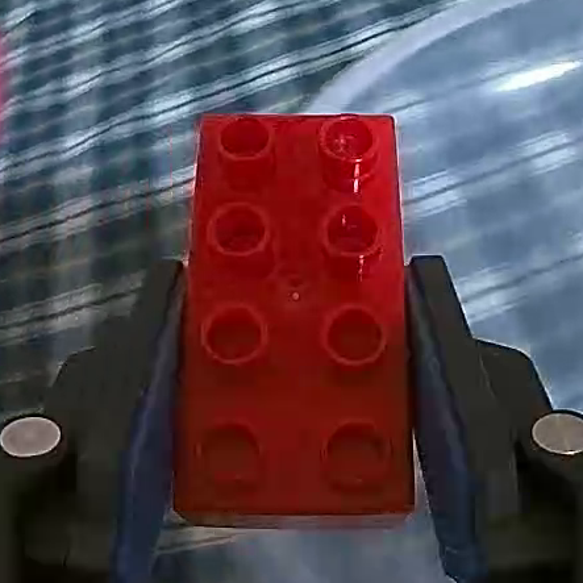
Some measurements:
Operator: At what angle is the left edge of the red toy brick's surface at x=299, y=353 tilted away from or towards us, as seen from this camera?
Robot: away by 1 degree
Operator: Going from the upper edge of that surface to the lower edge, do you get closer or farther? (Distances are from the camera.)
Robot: closer
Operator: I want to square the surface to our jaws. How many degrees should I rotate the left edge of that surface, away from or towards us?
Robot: turn it towards us by 1 degree
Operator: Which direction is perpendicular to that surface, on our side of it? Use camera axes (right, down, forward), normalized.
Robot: (-0.02, -0.36, -0.93)
